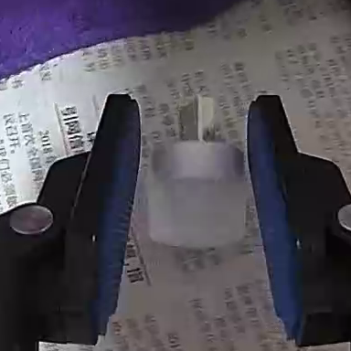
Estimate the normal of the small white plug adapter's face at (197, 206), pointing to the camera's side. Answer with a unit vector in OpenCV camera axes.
[0.03, 0.38, -0.93]
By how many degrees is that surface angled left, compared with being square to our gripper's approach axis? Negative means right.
-3
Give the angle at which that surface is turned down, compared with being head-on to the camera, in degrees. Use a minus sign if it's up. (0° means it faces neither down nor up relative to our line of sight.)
25
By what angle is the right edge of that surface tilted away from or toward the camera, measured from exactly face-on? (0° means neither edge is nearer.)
Away from the camera by 4 deg.
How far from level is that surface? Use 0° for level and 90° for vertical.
32 deg.
